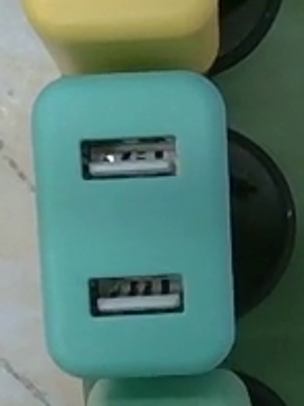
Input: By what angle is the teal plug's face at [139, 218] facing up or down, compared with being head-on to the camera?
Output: down by 1 deg
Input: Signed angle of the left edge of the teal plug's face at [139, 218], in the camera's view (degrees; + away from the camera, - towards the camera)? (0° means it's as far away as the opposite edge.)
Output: 3
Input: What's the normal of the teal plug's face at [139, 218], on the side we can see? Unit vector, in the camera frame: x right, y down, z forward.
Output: x=-0.05, y=0.00, z=-1.00
